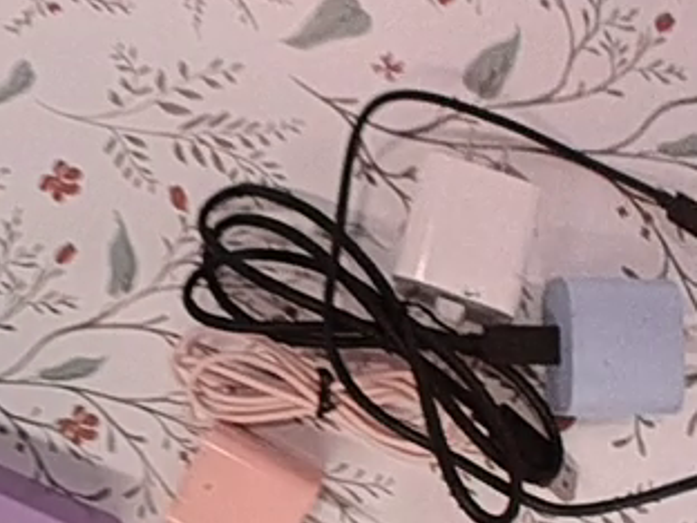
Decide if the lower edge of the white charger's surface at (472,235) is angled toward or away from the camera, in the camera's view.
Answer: toward the camera
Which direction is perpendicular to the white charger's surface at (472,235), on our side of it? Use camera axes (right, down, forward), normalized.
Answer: x=-0.03, y=-0.19, z=-0.98
